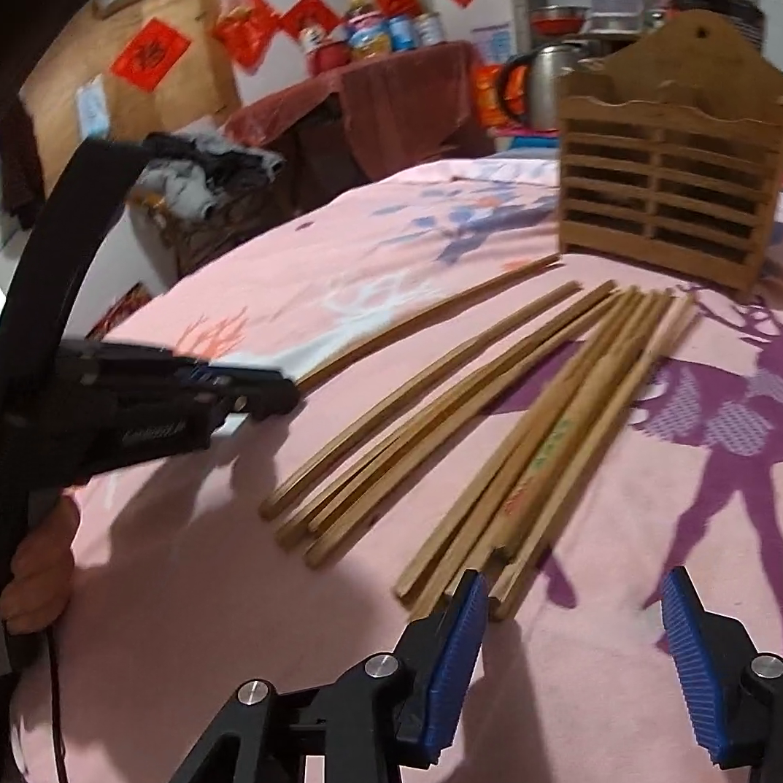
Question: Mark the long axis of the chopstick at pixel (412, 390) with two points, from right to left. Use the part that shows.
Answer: (577, 281) and (261, 515)

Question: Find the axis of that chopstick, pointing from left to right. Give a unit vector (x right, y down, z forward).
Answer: x=0.75, y=-0.53, z=0.39

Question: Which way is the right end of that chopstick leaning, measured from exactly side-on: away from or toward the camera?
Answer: away

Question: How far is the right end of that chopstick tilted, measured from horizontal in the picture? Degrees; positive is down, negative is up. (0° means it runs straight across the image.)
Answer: -36

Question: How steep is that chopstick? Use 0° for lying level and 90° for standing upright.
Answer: 2 degrees

